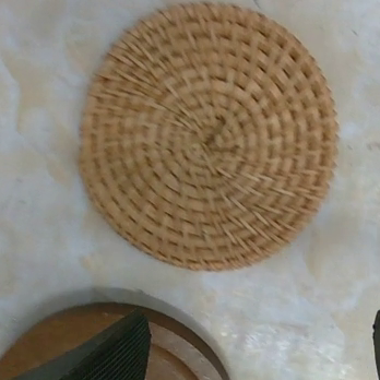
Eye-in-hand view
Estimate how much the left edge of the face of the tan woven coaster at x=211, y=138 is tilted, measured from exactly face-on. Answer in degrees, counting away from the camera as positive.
5
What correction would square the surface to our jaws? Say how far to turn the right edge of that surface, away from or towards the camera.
Turn it 1° towards the camera.
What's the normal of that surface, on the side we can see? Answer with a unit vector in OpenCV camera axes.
x=-0.13, y=0.11, z=-0.99
